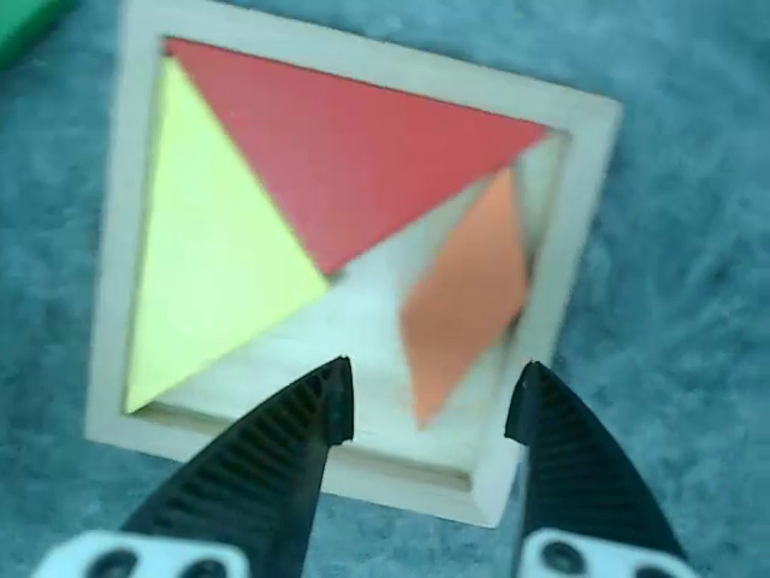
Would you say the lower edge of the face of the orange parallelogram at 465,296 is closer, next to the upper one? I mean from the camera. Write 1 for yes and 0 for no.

0

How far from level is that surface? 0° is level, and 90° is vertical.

1 deg.

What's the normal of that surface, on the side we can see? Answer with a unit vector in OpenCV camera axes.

[-0.06, 0.22, -0.97]

